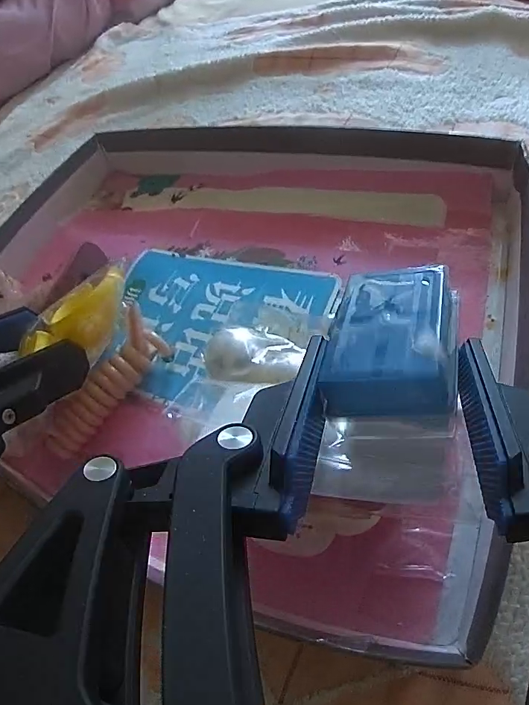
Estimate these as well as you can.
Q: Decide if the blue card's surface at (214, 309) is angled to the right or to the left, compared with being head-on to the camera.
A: left
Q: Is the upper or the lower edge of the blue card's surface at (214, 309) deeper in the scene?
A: upper
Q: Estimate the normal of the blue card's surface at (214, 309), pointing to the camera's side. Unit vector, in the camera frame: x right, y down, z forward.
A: [-0.27, -0.55, -0.79]
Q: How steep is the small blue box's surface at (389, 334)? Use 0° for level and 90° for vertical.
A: 11 degrees
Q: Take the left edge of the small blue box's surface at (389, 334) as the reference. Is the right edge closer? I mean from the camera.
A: yes
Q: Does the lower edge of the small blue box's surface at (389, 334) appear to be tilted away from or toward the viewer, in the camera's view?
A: toward
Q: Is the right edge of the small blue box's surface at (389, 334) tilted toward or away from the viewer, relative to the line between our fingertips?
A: toward
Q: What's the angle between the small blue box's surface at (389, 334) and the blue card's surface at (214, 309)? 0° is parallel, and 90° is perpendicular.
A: 11 degrees
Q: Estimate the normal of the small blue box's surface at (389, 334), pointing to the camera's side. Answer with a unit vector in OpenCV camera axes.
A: [-0.36, -0.65, -0.67]
